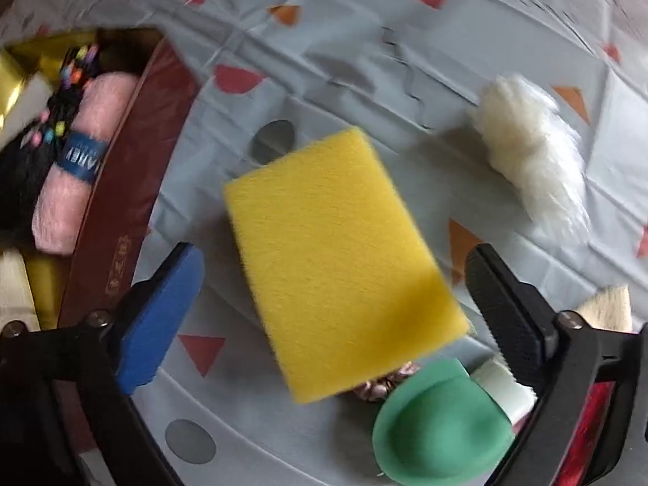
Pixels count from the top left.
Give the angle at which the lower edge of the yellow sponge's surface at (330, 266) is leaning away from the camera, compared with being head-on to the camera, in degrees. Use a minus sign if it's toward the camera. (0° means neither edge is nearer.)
-8

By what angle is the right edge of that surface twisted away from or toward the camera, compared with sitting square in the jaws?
5° toward

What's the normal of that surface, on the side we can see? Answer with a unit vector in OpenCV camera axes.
x=-0.11, y=-0.20, z=-0.97

